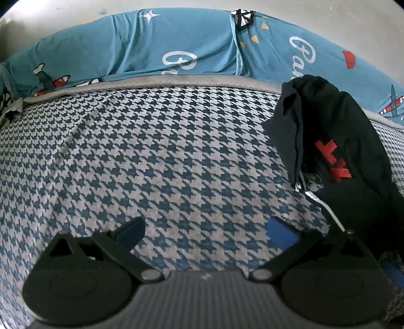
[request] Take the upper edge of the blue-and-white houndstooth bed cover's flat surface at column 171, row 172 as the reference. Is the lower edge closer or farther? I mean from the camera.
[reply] Closer
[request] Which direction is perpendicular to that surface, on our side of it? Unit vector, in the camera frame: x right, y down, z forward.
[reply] x=0.07, y=-0.61, z=-0.79
